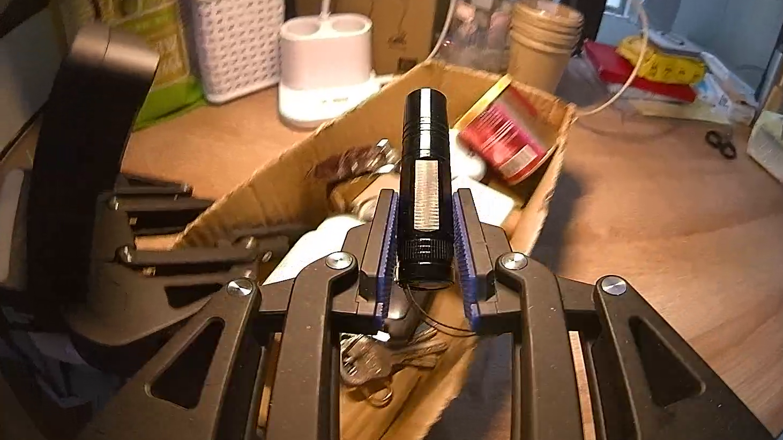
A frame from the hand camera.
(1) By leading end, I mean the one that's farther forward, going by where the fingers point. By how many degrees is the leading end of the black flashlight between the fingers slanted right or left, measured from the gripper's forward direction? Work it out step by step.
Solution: Ends: upper (x=426, y=88); lower (x=426, y=289)
Axis, lower to upper (right, down, forward): x=0.05, y=-0.92, z=0.40
Fingers: x=0.09, y=-0.56, z=0.83
Result: 0 degrees
